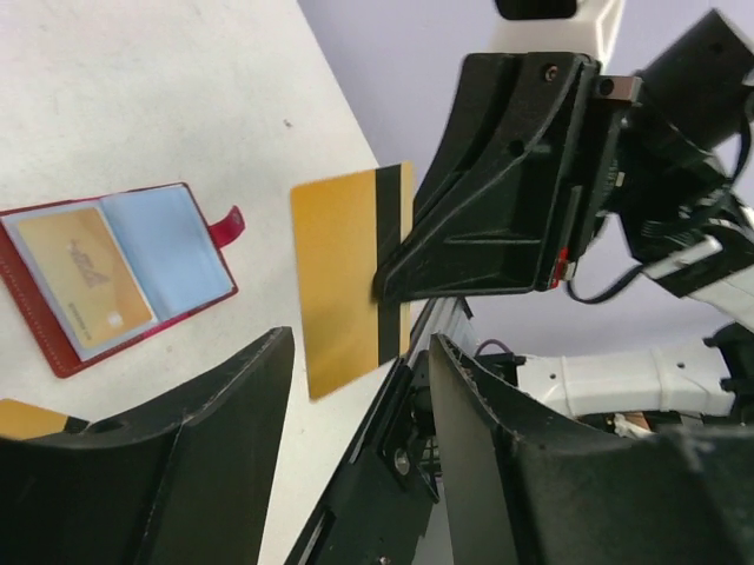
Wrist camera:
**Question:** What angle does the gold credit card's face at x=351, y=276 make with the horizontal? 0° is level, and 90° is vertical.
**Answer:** 37 degrees.

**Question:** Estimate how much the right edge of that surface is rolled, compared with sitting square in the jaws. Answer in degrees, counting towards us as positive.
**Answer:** -42

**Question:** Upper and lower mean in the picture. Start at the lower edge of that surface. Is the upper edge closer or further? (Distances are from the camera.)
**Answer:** Closer.

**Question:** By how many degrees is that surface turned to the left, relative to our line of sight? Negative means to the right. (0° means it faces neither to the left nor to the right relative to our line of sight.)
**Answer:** -41

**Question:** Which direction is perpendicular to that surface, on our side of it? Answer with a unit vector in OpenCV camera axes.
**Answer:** x=0.66, y=0.30, z=-0.69

